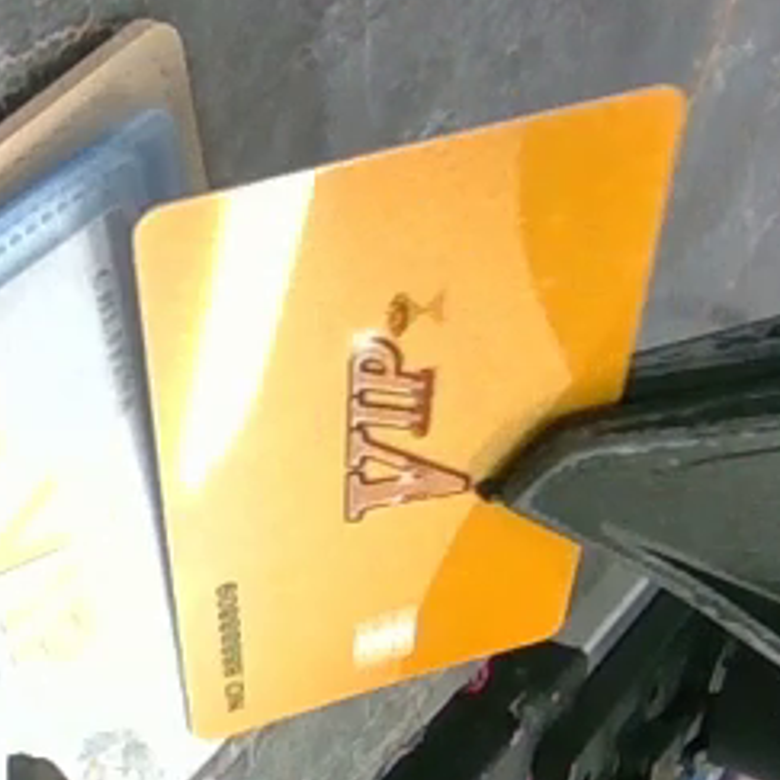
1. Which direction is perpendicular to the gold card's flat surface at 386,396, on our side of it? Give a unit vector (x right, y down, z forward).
x=0.38, y=0.57, z=-0.73
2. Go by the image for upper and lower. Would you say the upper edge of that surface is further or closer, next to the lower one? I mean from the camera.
closer
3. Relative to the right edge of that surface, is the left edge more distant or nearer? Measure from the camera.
nearer
